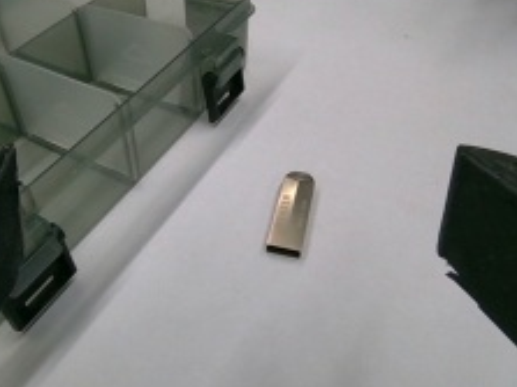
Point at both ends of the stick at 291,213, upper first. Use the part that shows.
300,171 and 283,254

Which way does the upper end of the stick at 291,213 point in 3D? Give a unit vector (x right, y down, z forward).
[0.19, -0.73, 0.66]

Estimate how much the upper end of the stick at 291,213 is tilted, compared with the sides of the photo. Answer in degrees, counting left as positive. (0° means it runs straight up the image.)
-11

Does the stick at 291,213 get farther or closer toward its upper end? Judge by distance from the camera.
Farther.

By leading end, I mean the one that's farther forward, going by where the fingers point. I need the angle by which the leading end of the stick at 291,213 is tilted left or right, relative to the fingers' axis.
Right by 18°.

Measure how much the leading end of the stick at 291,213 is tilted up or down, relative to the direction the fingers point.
Up by 29°.

